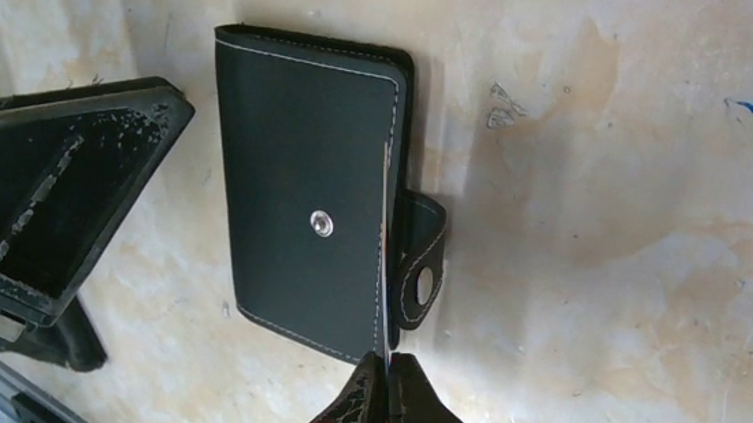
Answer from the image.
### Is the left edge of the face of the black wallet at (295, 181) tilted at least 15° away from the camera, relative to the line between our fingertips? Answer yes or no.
yes

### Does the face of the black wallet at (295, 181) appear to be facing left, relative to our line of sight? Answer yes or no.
yes

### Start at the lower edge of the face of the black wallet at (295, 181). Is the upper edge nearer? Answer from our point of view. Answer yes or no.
yes

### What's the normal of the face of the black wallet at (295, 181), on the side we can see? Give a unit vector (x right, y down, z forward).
(-0.56, 0.26, -0.79)

